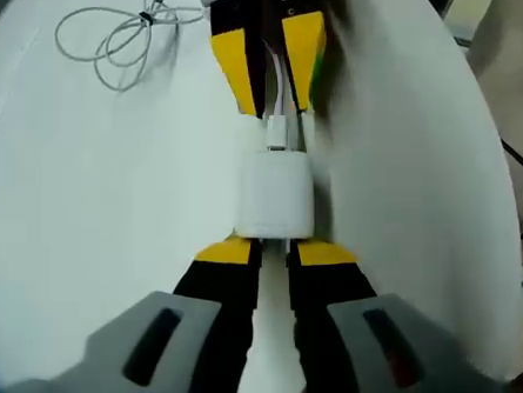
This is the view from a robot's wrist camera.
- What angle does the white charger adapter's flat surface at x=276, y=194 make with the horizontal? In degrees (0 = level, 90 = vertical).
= 5°
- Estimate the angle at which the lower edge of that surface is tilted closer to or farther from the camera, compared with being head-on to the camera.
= Closer to the camera by 8°
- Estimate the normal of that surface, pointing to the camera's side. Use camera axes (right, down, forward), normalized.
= [-0.03, -0.13, -0.99]
